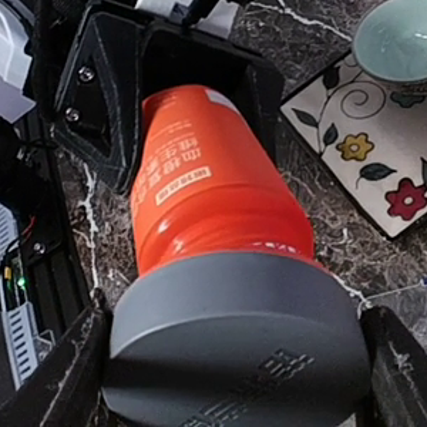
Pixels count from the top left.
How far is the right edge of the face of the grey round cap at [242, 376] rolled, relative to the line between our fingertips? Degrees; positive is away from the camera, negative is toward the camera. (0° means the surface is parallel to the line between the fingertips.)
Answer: 2
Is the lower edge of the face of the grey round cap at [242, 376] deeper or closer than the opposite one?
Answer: Deeper.
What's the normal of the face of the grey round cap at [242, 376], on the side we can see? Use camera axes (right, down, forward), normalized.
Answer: [-0.02, 0.54, -0.84]
